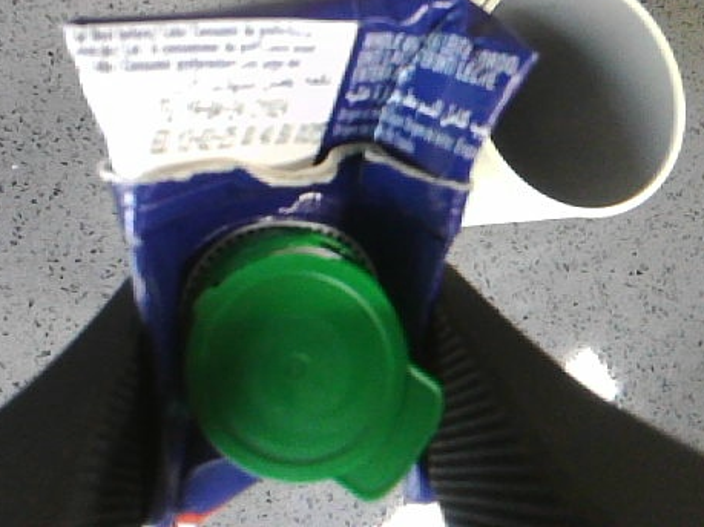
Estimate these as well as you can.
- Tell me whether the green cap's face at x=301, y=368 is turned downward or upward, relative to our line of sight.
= downward
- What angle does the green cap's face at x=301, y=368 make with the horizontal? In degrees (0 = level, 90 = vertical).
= 18°
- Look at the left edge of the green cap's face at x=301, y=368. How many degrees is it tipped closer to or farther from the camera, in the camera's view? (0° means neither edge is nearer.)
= 5° closer to the camera
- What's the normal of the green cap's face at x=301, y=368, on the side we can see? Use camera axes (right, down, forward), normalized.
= x=0.14, y=0.25, z=-0.96
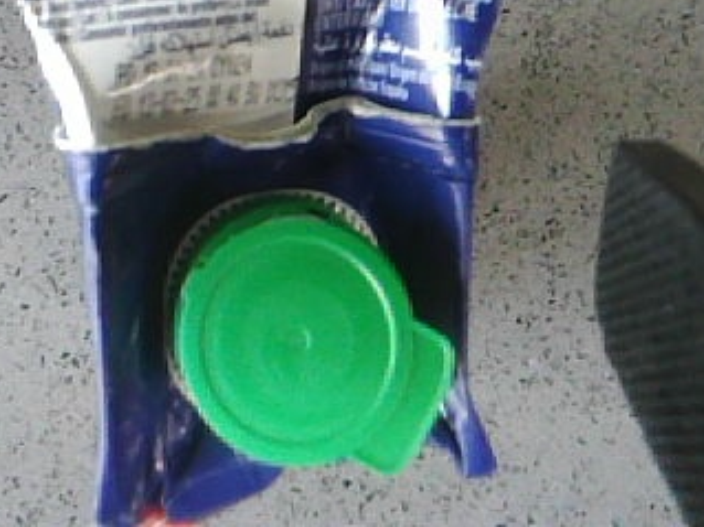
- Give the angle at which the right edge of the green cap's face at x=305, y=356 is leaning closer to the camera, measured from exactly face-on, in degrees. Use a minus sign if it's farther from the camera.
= 6
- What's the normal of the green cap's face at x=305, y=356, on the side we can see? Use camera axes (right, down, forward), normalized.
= x=-0.07, y=-0.01, z=-1.00
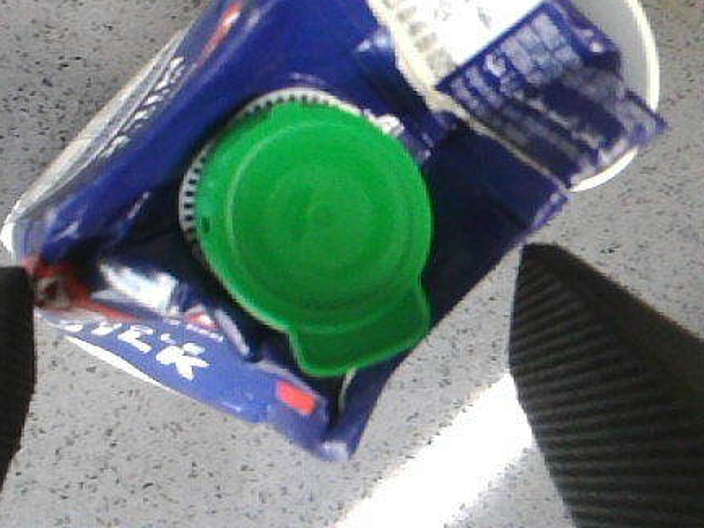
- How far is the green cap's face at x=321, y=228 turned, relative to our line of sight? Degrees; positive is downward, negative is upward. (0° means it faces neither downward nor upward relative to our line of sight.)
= 0
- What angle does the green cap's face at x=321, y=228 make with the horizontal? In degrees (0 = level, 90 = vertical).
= 4°
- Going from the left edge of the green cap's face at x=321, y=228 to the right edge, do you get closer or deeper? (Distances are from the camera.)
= deeper
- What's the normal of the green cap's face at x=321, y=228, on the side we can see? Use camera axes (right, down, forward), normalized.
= x=0.28, y=0.04, z=-0.96
